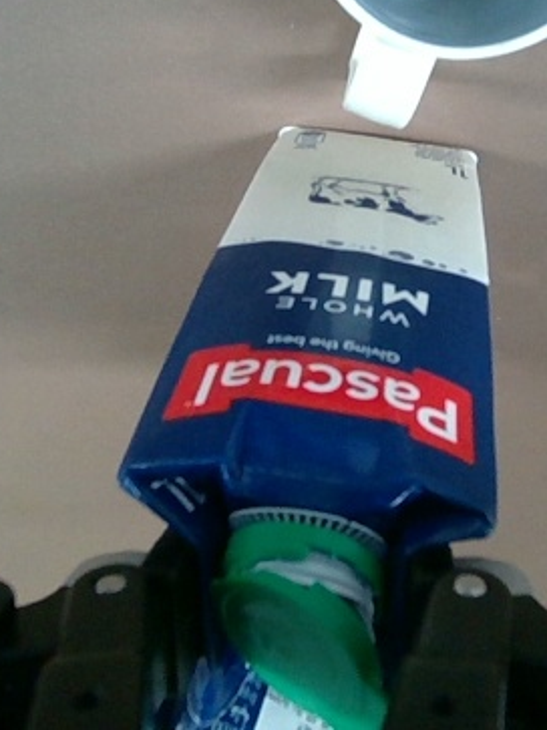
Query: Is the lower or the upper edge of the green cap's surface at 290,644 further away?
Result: The lower edge
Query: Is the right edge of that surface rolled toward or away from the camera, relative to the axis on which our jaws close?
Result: Toward the camera
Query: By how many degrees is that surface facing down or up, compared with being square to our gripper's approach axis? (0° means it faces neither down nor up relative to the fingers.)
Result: 16° down
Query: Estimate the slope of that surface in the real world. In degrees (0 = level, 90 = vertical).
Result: 23°
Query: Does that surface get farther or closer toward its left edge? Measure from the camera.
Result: Farther
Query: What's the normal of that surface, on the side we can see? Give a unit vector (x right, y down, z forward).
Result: x=-0.51, y=0.45, z=-0.74
